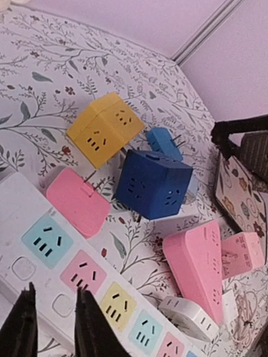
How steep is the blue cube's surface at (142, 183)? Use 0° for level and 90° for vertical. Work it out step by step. Normal (right, down, forward): x=-0.65, y=-0.06, z=-0.76
Up: x=0.65, y=-0.46, z=-0.60
Result: 87°
